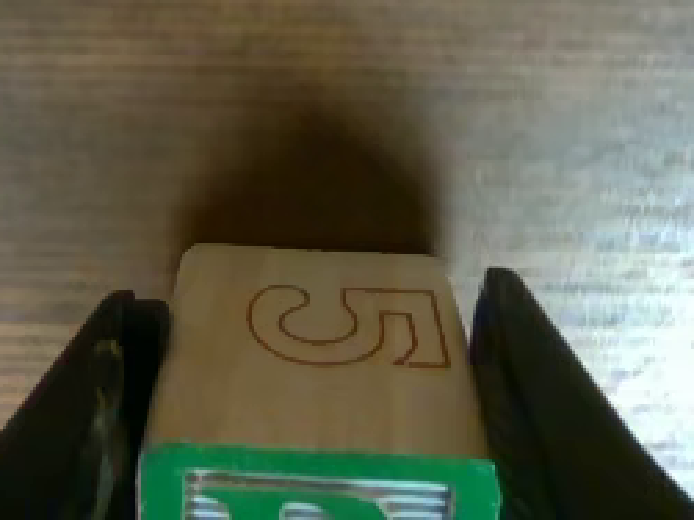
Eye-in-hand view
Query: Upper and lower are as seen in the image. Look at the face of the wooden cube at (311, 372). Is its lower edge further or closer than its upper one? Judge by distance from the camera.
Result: Closer.
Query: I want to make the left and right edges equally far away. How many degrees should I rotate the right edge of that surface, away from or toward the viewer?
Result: Turn it 6° toward the viewer.
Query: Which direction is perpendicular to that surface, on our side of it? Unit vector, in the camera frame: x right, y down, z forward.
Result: [0.08, -0.83, -0.55]
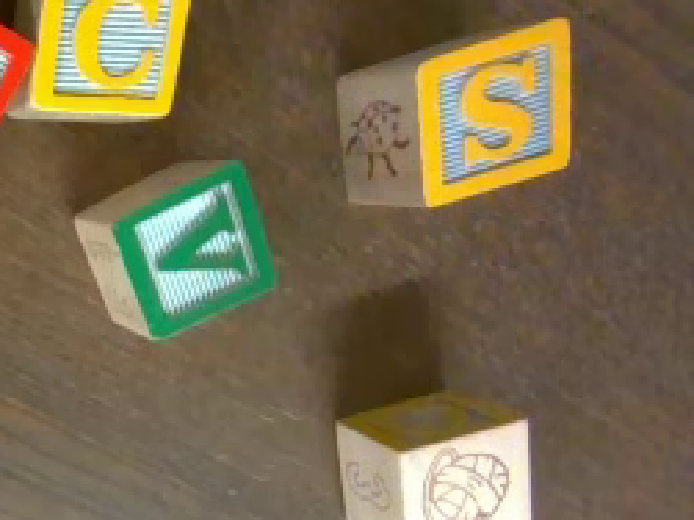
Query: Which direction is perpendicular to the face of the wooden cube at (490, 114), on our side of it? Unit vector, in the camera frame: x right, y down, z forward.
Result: [0.49, 0.12, -0.87]
